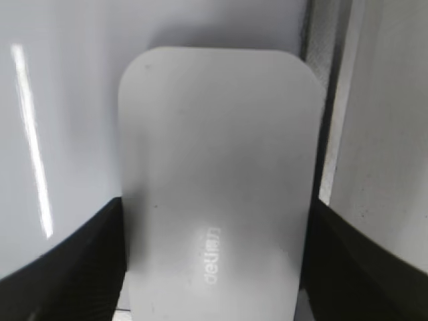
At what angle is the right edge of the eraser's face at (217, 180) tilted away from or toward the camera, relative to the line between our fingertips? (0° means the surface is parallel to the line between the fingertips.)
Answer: 4° toward.
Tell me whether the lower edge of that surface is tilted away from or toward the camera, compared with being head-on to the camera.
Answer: Away.
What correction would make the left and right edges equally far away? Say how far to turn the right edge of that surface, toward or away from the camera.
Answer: Turn it 2° away from the camera.
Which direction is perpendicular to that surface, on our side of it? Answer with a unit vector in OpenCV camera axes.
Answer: [-0.04, 0.27, -0.96]
